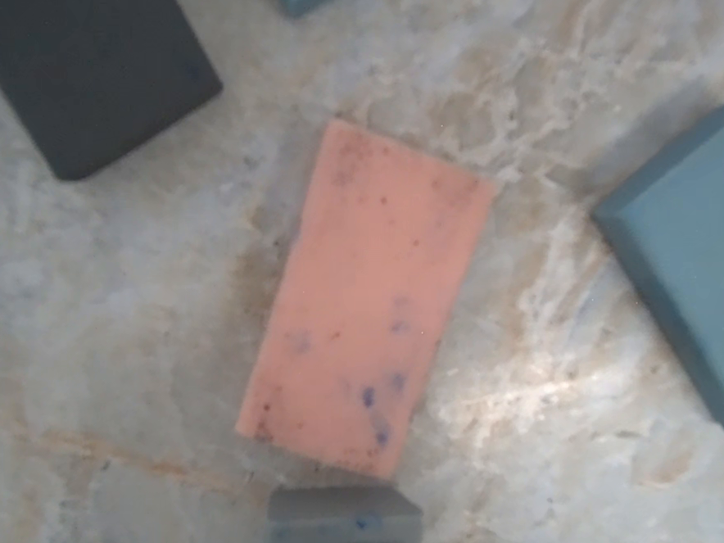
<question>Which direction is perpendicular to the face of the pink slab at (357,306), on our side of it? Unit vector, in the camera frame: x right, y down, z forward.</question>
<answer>(0.10, 0.14, -0.98)</answer>
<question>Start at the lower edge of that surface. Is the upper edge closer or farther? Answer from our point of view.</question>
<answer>Closer</answer>
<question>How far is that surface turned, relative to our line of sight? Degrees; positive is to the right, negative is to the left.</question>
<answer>5</answer>
